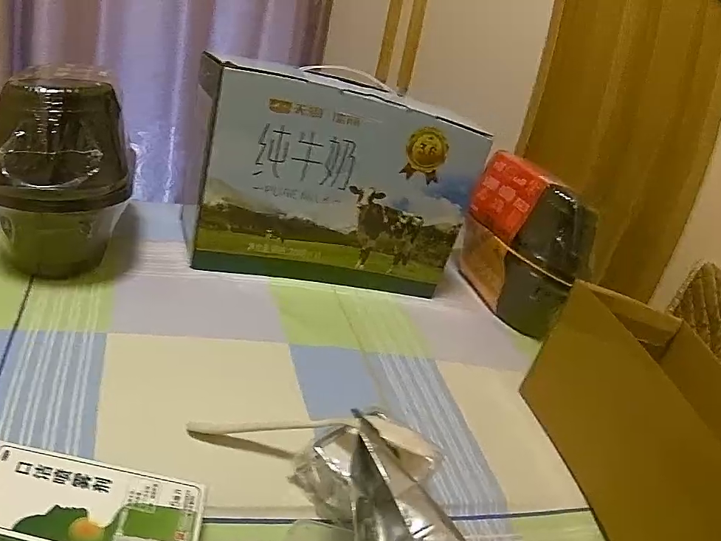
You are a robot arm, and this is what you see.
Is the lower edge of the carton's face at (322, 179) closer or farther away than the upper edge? farther away
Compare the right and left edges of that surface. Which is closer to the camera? left
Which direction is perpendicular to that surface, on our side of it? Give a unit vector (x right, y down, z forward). (0.35, 0.48, -0.80)
